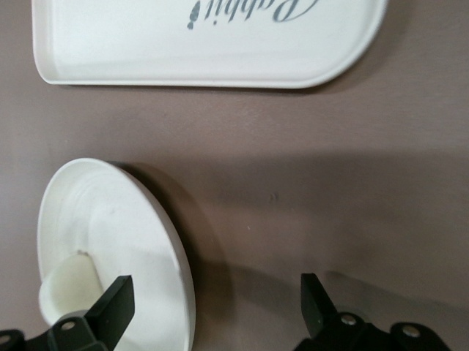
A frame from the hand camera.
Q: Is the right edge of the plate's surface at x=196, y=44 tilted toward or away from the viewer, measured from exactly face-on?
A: Toward
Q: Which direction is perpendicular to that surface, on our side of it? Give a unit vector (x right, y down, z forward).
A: (-0.55, 0.10, -0.83)
